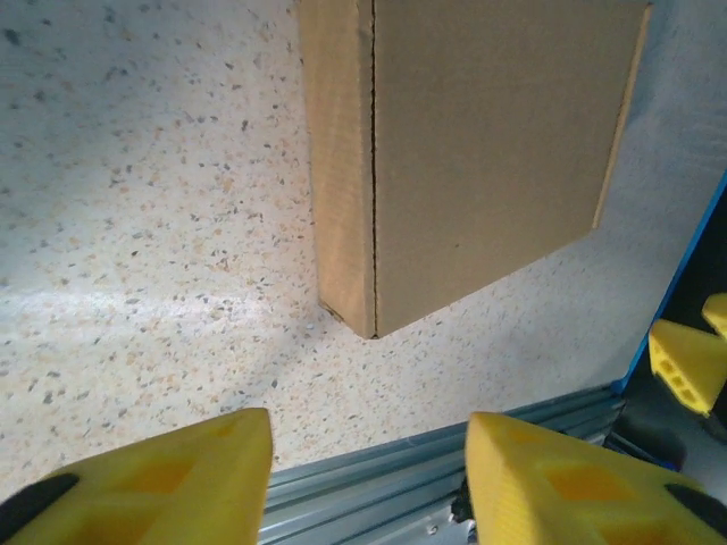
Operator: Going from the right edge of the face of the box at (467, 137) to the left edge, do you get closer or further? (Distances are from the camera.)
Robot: closer
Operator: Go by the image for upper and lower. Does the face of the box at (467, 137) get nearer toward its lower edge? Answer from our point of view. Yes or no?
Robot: no
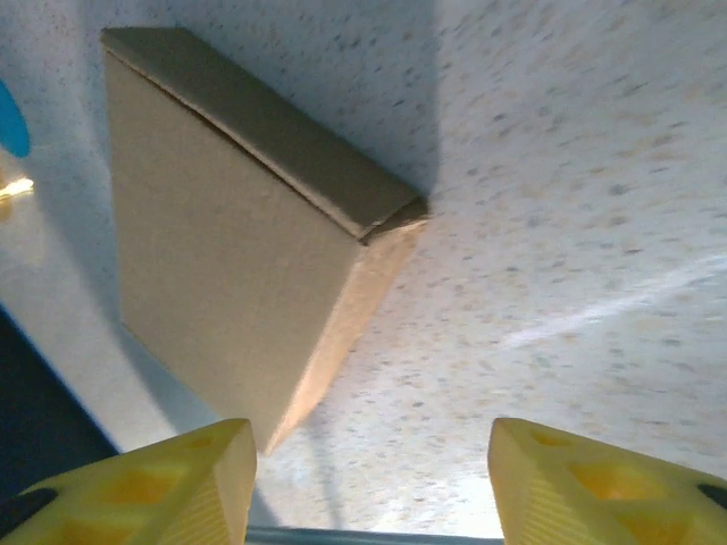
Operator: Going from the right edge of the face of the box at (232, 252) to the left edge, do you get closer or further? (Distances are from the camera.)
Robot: further
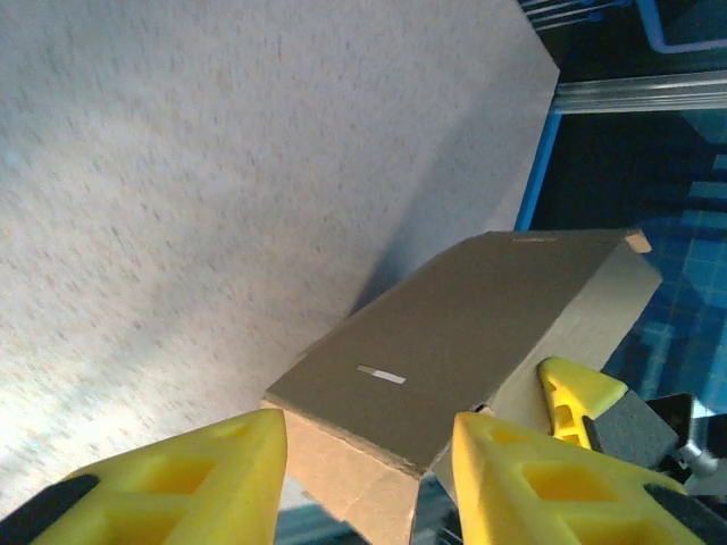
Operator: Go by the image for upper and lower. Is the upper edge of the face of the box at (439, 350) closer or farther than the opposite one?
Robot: farther
